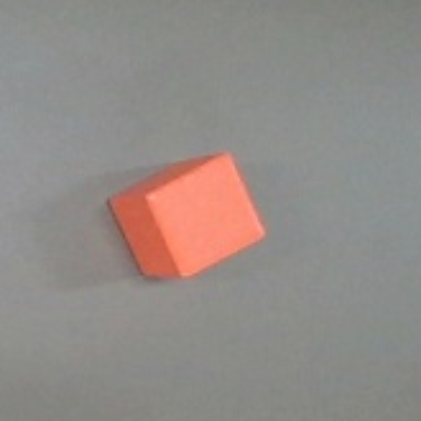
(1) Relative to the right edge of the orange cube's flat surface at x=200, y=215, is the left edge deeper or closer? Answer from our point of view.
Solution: closer
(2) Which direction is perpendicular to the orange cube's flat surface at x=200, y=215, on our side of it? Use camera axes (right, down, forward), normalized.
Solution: (0.44, -0.05, -0.89)
